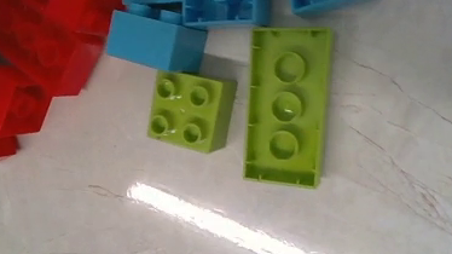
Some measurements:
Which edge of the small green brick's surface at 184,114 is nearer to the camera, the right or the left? The right edge
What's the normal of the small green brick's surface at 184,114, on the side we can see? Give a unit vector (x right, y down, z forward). x=-0.34, y=0.08, z=-0.94
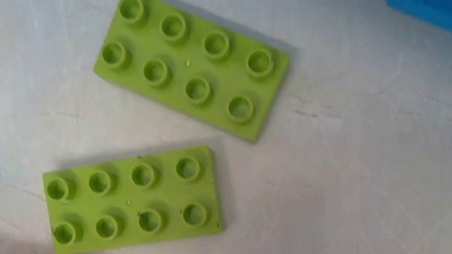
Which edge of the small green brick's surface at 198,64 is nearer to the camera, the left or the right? The right edge
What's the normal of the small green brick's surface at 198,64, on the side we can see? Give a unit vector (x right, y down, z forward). x=-0.16, y=-0.26, z=-0.95
